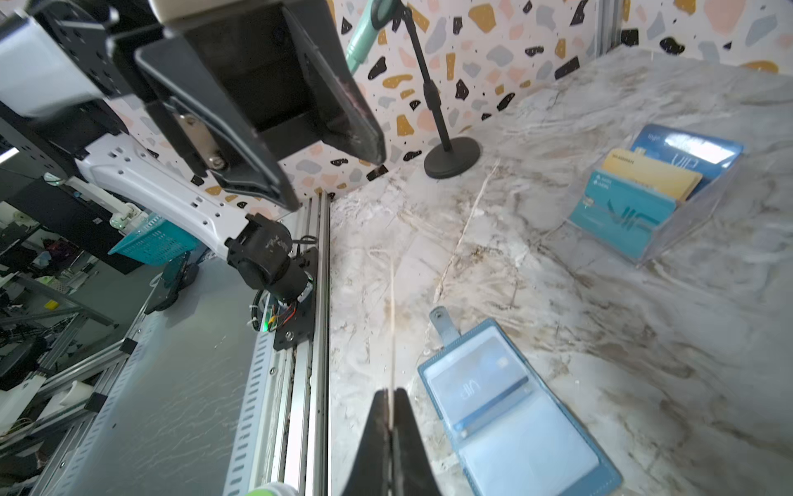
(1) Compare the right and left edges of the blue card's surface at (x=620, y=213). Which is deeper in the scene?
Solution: left
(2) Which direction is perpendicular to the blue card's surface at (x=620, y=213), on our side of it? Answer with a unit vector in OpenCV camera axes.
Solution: [-0.91, 0.00, -0.41]
